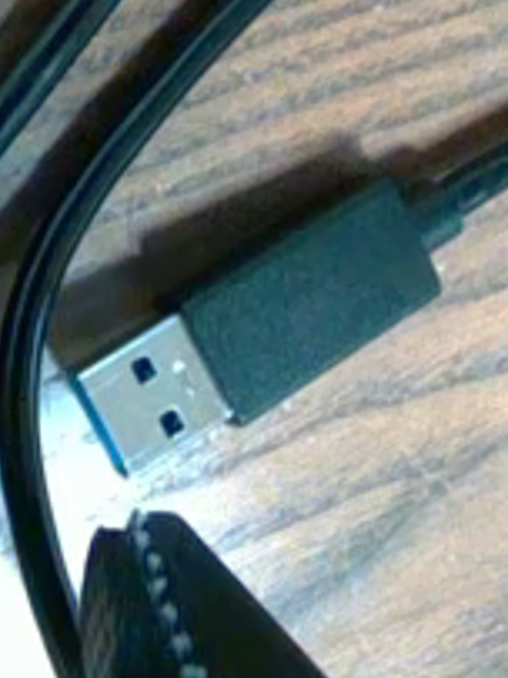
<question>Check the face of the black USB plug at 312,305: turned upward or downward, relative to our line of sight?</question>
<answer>down</answer>
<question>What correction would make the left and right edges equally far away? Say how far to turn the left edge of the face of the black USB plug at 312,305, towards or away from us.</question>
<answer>turn it away from us by 32°</answer>
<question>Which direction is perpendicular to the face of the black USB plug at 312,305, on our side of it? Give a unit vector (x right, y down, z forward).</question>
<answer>(0.48, 0.15, -0.86)</answer>
